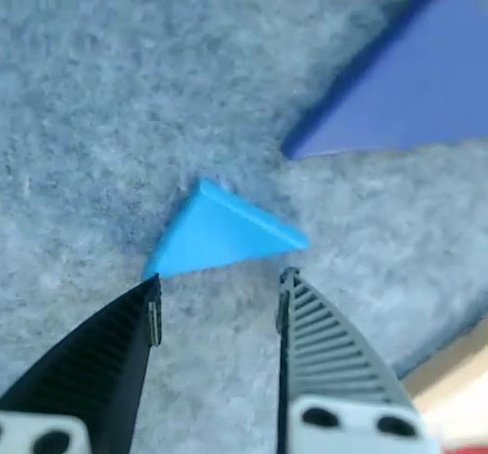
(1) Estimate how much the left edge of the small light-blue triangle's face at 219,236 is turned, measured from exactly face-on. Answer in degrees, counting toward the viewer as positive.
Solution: 3
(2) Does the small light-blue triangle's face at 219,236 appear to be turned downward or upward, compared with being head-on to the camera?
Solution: down
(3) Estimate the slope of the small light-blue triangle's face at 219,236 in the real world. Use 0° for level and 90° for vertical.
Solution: 3°
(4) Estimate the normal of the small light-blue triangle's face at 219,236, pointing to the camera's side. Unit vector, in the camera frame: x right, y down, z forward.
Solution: [0.10, 0.51, -0.86]
